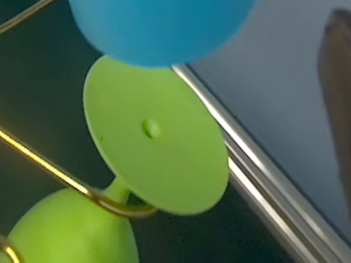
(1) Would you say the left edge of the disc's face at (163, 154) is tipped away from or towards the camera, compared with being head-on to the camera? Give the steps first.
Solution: Normal (right, down, forward): [0.43, -0.58, -0.69]
Result: towards
